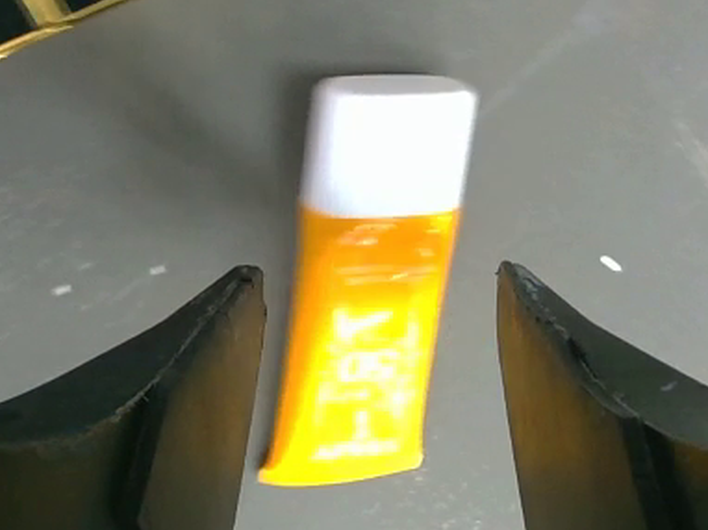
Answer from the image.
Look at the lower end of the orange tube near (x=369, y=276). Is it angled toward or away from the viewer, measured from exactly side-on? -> Away
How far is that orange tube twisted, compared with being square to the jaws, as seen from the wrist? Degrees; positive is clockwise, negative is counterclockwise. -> 9
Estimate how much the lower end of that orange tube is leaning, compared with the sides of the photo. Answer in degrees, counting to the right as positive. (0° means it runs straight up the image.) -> -7
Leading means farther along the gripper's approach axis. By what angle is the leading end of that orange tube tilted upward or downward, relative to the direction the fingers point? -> Up by 59 degrees
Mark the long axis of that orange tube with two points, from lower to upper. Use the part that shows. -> (x=340, y=498) and (x=396, y=68)
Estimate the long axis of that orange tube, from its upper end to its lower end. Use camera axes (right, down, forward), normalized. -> (-0.11, 0.90, 0.42)
